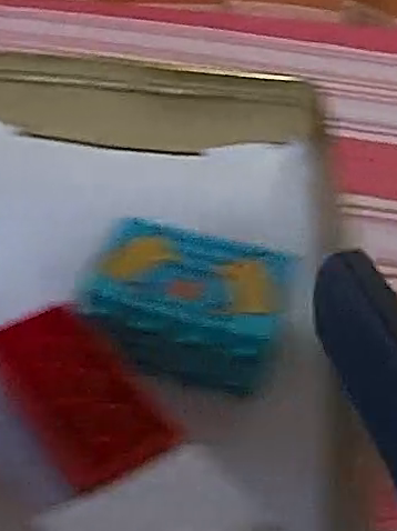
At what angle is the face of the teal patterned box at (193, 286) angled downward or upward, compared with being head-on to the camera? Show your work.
Normal (right, down, forward): x=0.06, y=-0.68, z=-0.73
Result: 41° upward
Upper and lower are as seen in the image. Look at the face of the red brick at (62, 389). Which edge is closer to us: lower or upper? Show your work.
Normal (right, down, forward): x=0.09, y=-0.68, z=-0.73
Result: the lower edge
